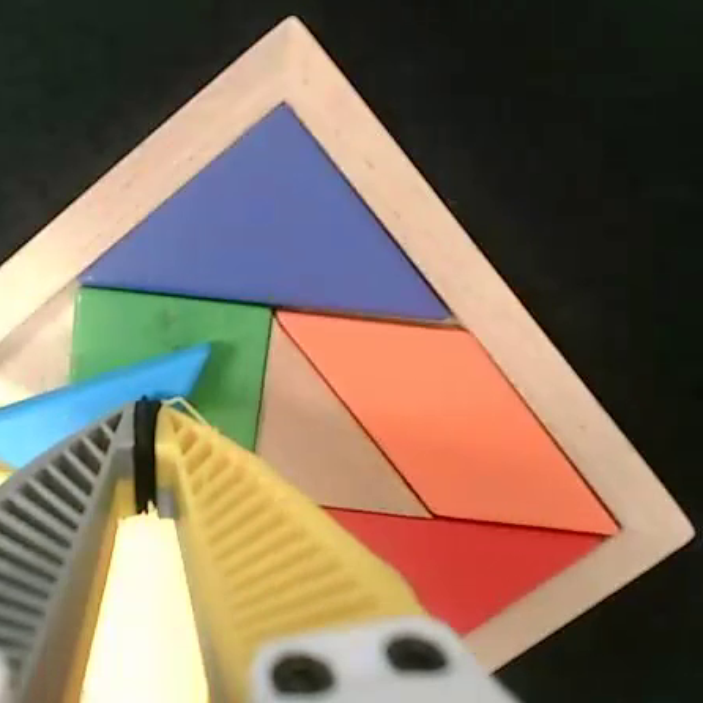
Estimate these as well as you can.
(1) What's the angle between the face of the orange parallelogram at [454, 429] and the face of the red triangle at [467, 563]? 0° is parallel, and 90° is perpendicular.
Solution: 1°.
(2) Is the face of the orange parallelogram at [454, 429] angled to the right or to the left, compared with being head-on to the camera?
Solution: Right.
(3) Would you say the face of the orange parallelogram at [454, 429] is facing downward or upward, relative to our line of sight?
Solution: Down.
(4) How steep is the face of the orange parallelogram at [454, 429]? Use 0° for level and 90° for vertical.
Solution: 1°.
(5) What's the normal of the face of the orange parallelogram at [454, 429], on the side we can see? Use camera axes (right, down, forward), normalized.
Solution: x=0.17, y=0.27, z=-0.95
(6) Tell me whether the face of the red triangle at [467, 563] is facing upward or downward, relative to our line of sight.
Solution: Down.
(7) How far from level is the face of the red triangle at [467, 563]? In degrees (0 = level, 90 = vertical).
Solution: 2°.
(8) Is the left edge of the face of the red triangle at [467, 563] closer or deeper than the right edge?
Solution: Closer.
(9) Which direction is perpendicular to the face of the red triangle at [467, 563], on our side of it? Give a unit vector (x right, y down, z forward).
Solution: x=0.17, y=0.25, z=-0.95
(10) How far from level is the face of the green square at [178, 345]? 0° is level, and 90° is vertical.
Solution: 1°.
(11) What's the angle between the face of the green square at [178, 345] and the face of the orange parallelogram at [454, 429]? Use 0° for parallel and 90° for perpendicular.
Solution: 2°.
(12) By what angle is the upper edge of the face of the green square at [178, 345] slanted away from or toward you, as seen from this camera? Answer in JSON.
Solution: {"direction": "toward", "degrees": 15}
